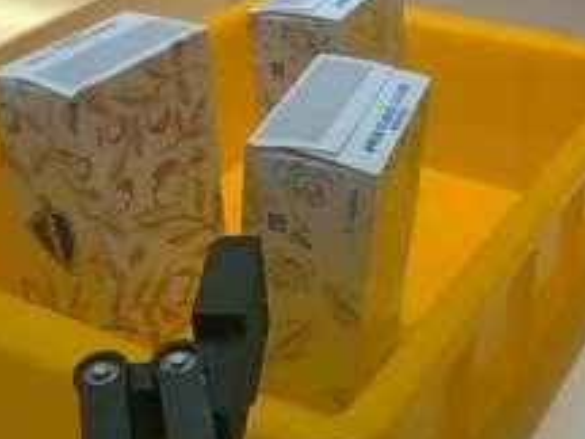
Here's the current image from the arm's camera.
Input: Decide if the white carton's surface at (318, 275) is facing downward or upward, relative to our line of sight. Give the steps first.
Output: Normal (right, down, forward): [-0.34, 0.51, -0.79]
Result: down
